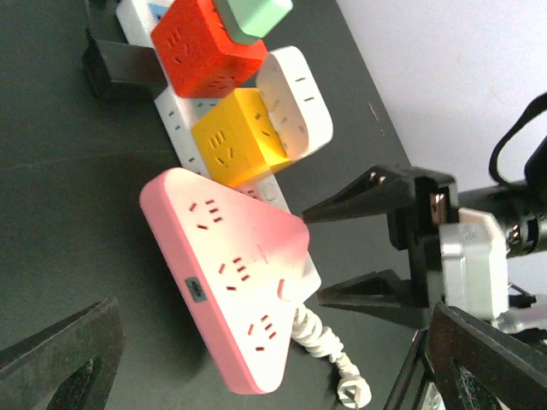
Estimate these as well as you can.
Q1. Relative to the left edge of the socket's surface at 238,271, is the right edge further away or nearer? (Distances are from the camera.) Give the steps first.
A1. Normal (right, down, forward): x=0.71, y=-0.33, z=-0.62
Result: Further away

